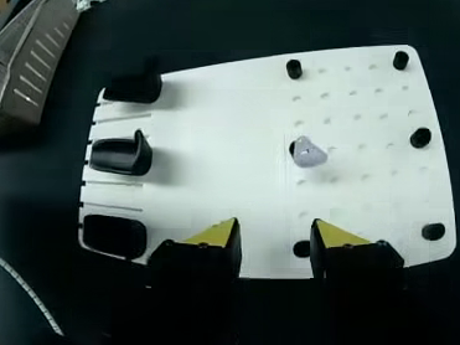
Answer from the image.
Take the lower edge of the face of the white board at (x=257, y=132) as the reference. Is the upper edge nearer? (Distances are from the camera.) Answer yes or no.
No.
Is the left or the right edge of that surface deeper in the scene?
Left.
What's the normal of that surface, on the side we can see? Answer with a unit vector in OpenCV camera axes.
(-0.33, -0.20, -0.92)
